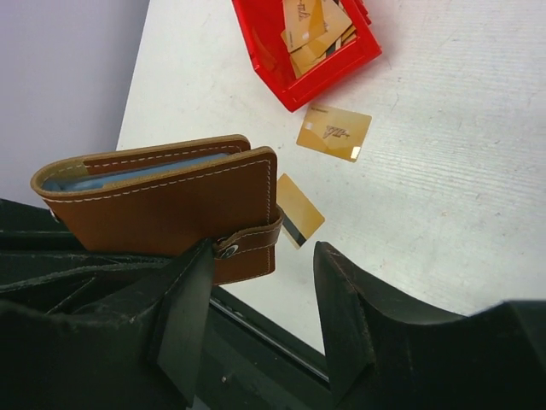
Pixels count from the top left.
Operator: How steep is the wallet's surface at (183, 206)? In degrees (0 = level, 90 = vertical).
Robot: 75°
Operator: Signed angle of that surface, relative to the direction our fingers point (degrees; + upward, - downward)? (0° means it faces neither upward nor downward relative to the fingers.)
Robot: -5
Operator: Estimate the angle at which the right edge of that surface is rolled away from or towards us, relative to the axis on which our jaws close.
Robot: 14° away
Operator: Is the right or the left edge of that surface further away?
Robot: Right
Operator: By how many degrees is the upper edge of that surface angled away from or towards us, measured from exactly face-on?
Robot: 54° towards
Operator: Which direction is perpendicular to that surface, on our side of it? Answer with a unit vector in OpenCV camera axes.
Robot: (0.24, 0.80, -0.55)
